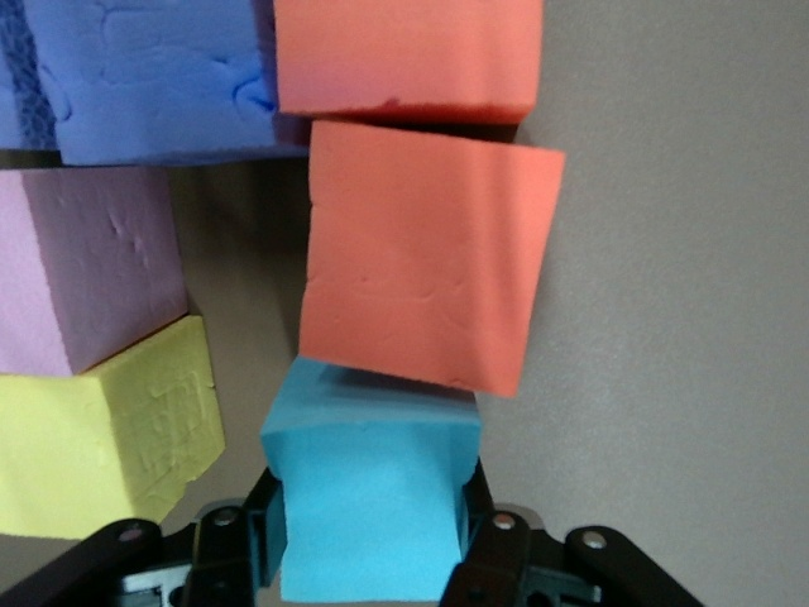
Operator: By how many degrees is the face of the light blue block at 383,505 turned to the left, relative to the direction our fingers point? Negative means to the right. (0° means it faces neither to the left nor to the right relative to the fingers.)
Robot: 1
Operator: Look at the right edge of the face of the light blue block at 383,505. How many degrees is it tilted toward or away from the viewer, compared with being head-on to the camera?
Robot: 4° toward the viewer.
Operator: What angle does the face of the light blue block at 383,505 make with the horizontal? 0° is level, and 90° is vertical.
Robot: 8°.
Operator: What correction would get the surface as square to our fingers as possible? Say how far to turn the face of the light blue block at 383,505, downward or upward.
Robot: Turn it 9° upward.
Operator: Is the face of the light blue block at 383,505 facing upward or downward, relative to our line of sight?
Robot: Downward.
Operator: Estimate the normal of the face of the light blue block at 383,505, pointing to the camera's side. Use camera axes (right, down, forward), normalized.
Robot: x=-0.02, y=0.24, z=-0.97
